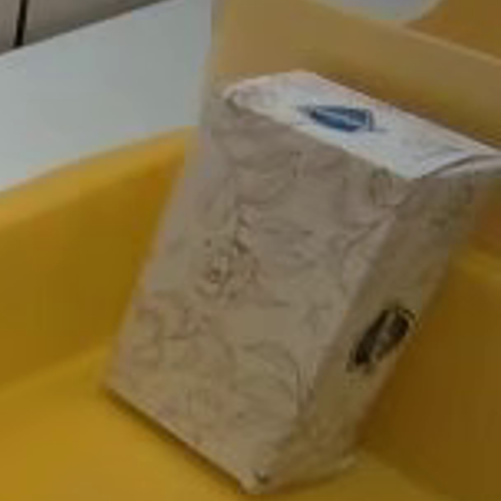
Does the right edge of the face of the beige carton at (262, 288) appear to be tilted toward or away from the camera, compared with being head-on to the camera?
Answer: Toward
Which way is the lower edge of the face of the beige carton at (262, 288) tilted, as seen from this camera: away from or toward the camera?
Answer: Away
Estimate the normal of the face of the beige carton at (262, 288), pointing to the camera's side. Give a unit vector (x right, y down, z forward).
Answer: [-0.62, 0.17, -0.77]
